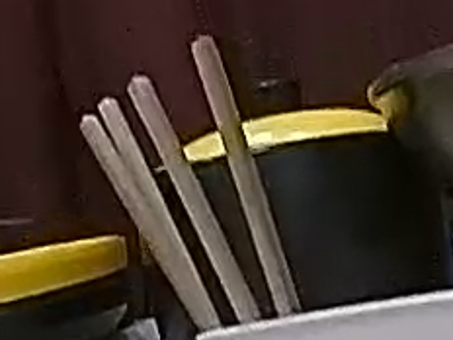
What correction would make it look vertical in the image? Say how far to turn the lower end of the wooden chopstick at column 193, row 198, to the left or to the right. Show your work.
Ends: lower column 252, row 320; upper column 135, row 76
Result: turn it to the left by 26 deg
